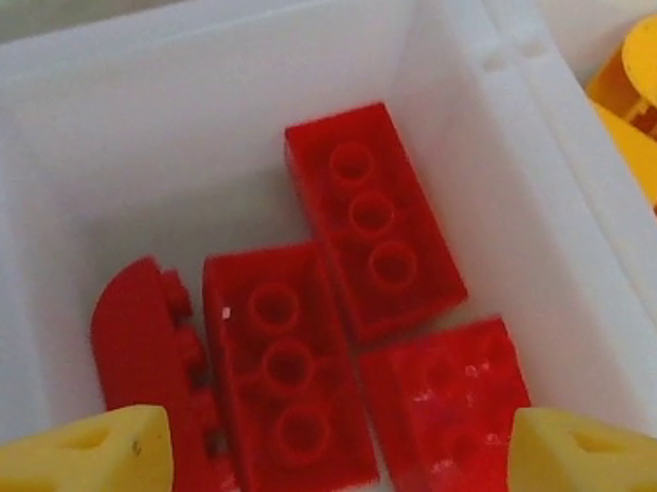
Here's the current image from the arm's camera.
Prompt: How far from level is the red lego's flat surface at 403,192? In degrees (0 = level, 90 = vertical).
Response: 6°

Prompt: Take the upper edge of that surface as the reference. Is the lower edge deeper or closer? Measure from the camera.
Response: Closer

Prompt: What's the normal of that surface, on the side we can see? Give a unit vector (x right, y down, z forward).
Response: (0.01, -0.24, -0.97)

